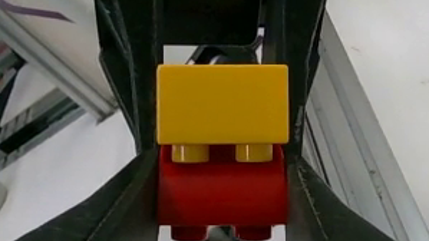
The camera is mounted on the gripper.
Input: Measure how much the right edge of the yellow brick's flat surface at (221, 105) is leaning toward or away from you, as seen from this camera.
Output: 2 deg away
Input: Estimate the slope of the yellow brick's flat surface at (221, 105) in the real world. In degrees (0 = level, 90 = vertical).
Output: 55 deg
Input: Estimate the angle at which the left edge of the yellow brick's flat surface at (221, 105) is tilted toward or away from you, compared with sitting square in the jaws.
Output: 5 deg toward
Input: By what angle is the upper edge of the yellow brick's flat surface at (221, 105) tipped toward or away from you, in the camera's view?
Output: 6 deg away
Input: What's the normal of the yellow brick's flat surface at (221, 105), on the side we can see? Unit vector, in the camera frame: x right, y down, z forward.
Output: x=0.03, y=-0.08, z=-1.00
